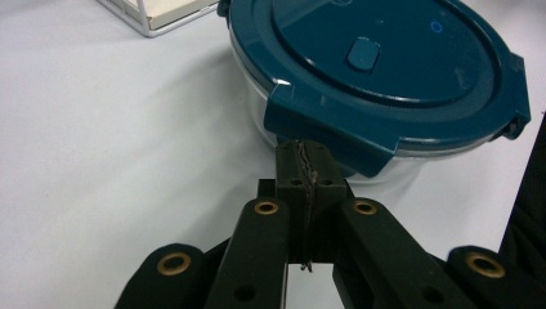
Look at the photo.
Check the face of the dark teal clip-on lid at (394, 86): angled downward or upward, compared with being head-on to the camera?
upward
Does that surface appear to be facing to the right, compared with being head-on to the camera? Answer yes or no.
yes
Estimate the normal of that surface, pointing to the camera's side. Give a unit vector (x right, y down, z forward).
(0.14, -0.50, -0.85)
